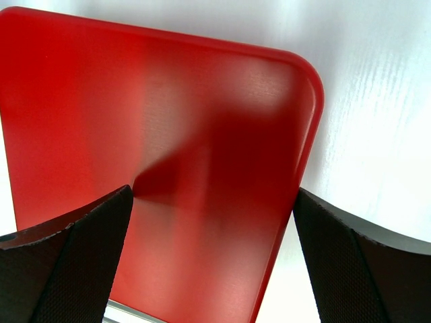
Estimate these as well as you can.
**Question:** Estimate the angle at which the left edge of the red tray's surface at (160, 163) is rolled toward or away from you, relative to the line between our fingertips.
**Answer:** away by 15 degrees

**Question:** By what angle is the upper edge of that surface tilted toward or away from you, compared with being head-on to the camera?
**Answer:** toward by 21 degrees

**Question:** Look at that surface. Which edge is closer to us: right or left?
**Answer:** right

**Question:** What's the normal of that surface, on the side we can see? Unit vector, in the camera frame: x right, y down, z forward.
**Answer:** (-0.27, 0.31, -0.91)

